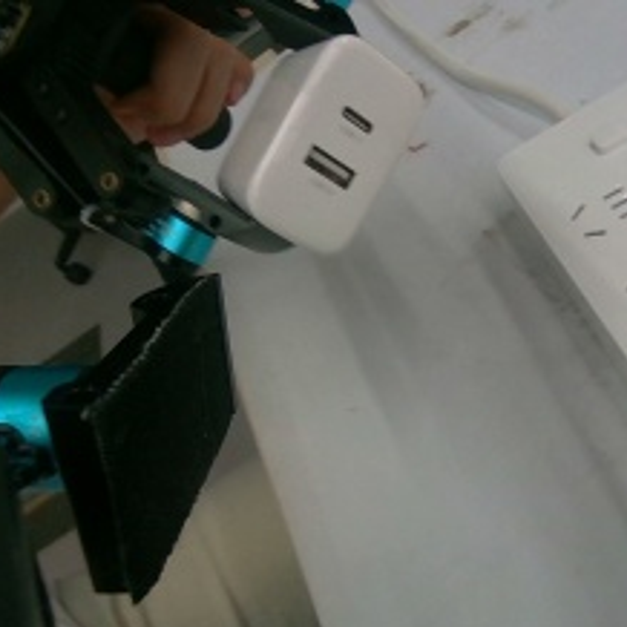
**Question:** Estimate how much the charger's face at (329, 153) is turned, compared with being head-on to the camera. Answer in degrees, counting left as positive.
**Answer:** -11

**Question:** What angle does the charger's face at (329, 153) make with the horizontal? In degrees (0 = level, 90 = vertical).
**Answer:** 67°

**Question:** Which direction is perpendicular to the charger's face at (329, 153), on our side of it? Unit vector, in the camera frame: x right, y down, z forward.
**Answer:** [0.17, 0.22, -0.96]

